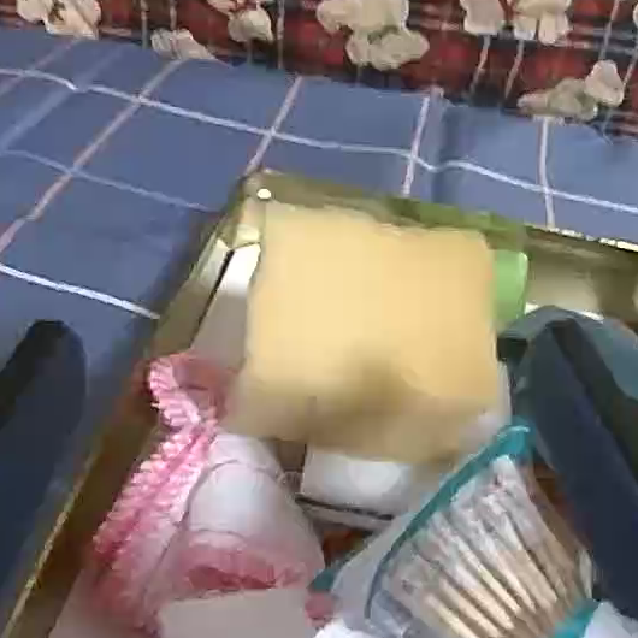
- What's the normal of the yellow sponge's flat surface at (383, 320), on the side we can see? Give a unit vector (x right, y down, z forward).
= x=0.15, y=-0.44, z=-0.89
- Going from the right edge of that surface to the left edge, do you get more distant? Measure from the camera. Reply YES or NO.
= NO
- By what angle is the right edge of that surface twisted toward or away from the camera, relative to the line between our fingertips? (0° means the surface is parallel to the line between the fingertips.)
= Away by 7 degrees.
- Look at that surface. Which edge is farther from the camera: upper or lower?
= Upper.
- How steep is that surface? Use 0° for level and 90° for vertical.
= 21 degrees.
